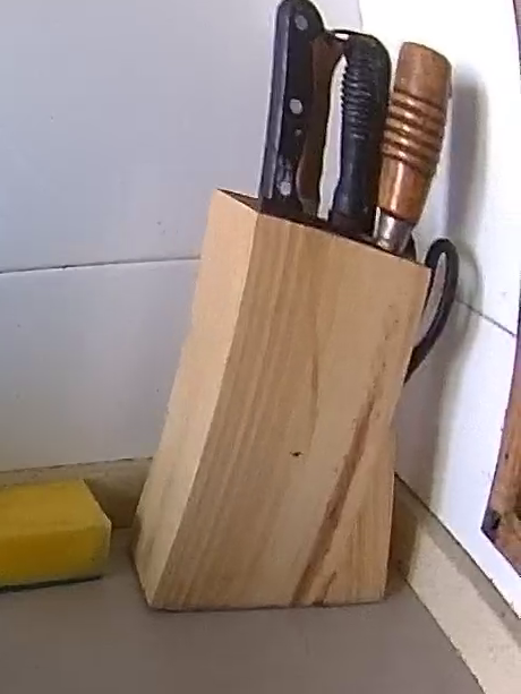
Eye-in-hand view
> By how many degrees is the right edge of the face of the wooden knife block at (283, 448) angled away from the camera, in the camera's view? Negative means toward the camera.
21
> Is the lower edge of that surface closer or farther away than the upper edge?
farther away
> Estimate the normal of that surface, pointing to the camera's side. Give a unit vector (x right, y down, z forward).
x=0.32, y=0.34, z=-0.88
